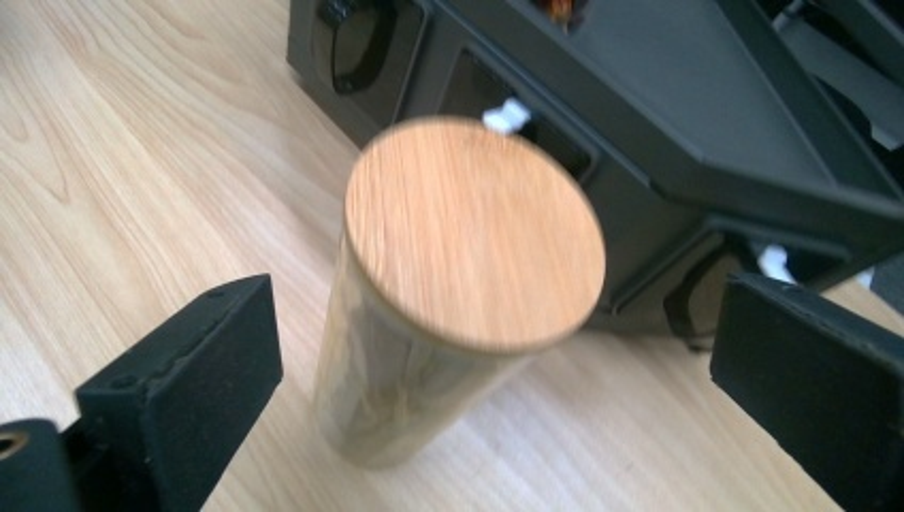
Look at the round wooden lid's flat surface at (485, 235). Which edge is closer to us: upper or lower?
the lower edge
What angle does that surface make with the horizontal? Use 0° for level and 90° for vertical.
2 degrees
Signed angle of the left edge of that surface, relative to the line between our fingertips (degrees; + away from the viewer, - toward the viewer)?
-15
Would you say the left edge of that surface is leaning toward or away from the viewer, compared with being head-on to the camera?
toward the viewer
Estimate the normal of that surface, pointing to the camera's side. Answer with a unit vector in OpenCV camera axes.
[0.26, -0.52, -0.81]
